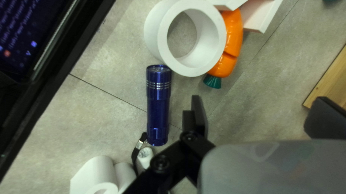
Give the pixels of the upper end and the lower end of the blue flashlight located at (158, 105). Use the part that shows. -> (160, 64) and (157, 146)
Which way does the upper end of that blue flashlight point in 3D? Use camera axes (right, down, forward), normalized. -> (0.06, -0.89, -0.44)
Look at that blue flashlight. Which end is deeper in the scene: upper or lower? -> lower
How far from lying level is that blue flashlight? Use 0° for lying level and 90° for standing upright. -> 2 degrees
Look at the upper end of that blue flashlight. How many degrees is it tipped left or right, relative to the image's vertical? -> right by 2 degrees
